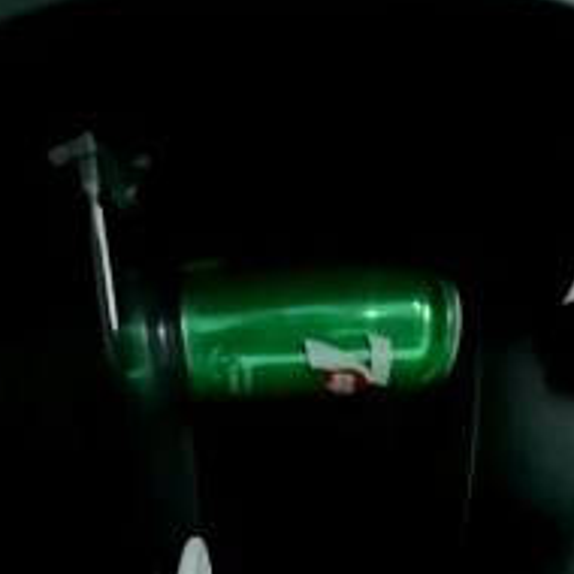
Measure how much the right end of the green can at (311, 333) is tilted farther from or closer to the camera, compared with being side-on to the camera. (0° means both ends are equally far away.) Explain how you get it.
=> Ends: right (460, 334); left (170, 343)
Axis, left to right (right, down, forward): x=0.99, y=-0.05, z=0.10
Result: farther by 9 deg
